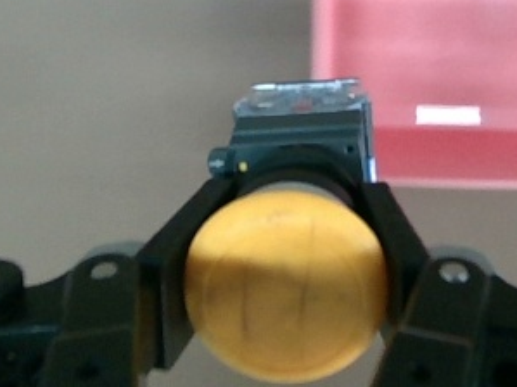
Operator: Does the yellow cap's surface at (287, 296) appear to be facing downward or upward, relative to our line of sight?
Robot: downward
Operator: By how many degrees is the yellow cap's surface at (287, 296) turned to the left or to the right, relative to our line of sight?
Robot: 4 deg to the left
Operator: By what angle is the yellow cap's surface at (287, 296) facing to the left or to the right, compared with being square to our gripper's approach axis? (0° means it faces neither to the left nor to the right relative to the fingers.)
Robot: 0 deg
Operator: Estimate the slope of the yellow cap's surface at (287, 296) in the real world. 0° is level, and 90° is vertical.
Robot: 3 deg
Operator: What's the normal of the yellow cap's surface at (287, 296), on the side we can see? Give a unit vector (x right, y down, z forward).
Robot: (-0.11, 0.39, -0.92)
